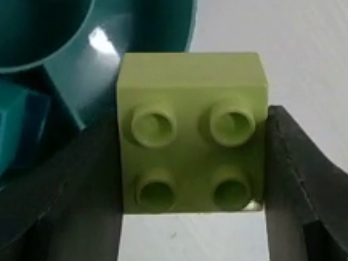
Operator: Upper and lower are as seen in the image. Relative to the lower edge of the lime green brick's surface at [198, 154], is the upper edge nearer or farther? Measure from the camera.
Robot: Nearer.
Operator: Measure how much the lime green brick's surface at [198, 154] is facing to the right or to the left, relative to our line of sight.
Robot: 0 deg.
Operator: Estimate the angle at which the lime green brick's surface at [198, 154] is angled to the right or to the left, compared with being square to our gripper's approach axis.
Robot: 3 deg right.
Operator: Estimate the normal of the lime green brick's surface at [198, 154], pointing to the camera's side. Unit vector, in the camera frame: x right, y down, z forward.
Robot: x=-0.03, y=0.40, z=-0.92
